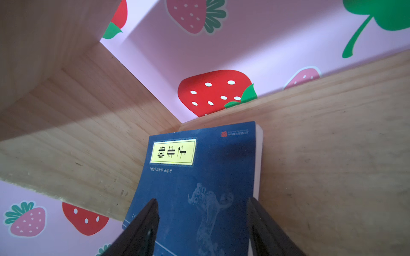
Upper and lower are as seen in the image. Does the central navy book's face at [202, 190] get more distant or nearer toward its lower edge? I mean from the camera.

nearer

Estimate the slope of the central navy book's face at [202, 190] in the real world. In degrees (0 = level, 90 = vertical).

13 degrees

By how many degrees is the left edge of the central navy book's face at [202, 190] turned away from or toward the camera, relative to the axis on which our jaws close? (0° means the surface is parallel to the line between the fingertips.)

away by 39 degrees

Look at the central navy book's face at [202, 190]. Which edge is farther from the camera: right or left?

left

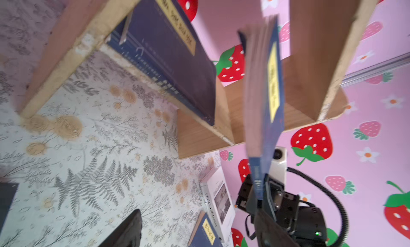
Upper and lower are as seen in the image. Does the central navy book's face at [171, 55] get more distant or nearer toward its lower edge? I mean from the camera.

nearer

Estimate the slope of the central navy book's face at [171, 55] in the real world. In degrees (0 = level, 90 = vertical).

8 degrees

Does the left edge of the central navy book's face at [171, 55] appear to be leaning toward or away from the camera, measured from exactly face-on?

toward

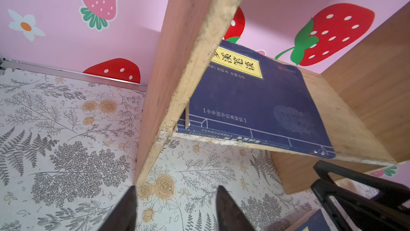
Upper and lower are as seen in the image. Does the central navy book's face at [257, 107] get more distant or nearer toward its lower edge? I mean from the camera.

nearer

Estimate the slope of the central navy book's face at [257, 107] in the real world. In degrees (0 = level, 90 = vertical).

7 degrees

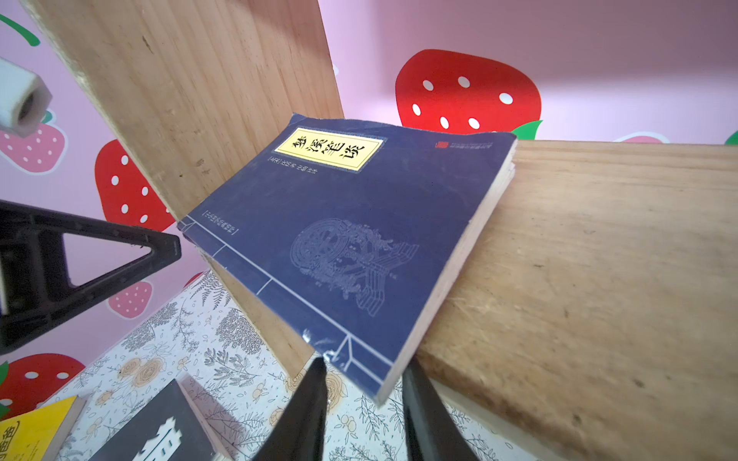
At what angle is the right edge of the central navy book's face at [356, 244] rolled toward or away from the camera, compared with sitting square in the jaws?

toward by 16 degrees

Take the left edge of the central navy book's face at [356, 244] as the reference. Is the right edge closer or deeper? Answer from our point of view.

closer

